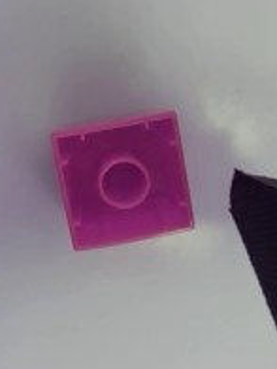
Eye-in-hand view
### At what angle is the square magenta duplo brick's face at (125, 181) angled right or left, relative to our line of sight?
Right by 1 degree

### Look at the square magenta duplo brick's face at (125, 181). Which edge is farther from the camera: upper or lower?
Lower

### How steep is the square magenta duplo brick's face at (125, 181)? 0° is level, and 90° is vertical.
3 degrees

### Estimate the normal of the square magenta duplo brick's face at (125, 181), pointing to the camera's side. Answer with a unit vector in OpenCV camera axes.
x=0.04, y=0.22, z=-0.97

